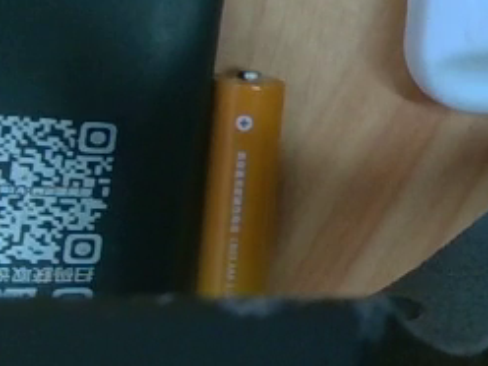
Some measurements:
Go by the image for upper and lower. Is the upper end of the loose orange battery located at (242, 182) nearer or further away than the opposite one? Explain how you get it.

Ends: upper (252, 71); lower (232, 297)
Axis, lower to upper (right, down, forward): (0.05, -0.96, -0.26)
Result: nearer

